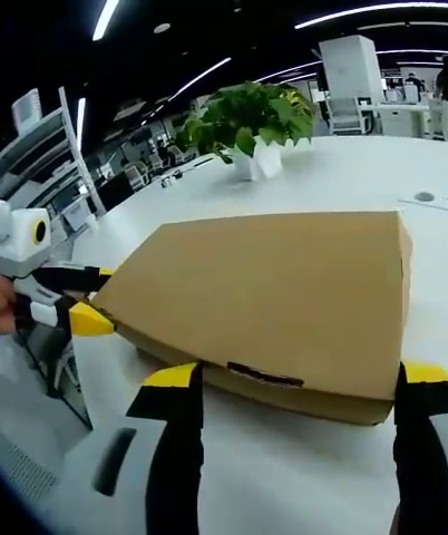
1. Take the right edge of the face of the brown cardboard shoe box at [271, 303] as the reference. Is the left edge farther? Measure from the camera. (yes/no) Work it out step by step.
Normal (right, down, forward): (-0.41, -0.73, -0.55)
Result: yes
